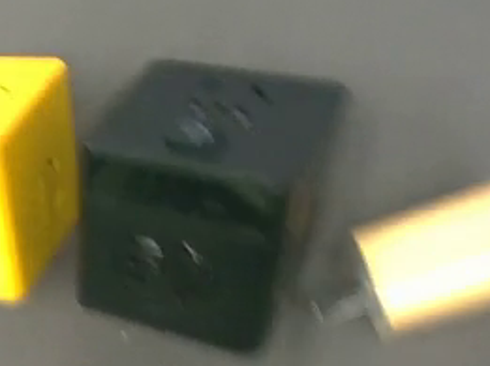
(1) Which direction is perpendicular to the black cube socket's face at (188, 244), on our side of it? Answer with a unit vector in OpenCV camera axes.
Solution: x=-0.26, y=0.44, z=-0.86
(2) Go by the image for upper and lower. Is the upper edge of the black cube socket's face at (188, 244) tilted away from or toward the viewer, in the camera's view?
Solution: Toward.
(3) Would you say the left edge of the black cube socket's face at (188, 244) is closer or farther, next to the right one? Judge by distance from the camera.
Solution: Farther.
